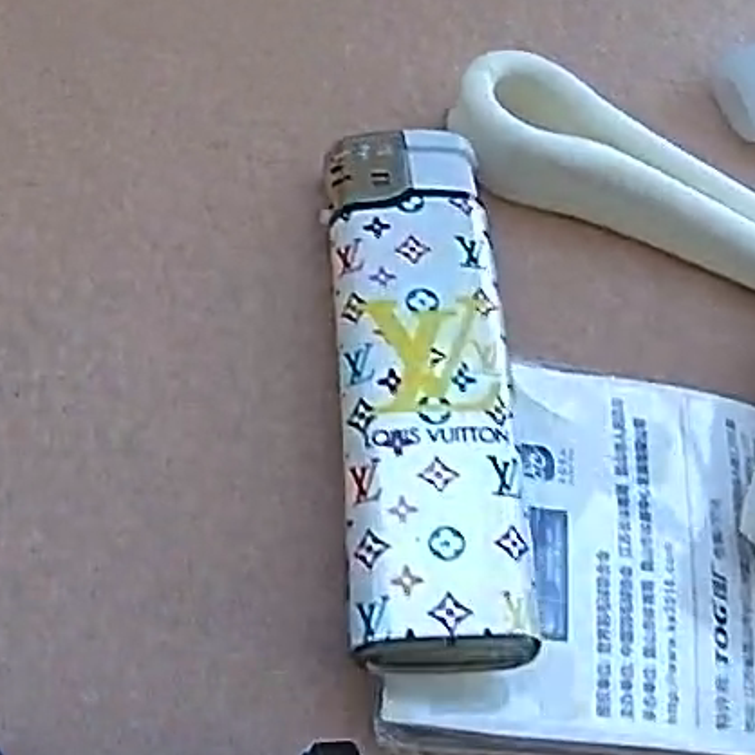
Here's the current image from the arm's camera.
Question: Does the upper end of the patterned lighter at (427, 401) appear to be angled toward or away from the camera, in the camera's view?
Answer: Away.

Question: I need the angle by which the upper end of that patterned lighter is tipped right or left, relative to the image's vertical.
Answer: 4° left.

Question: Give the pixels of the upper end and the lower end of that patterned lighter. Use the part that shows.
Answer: (401, 130) and (441, 672)

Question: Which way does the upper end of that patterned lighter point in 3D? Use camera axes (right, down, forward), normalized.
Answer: x=-0.04, y=-0.84, z=0.54

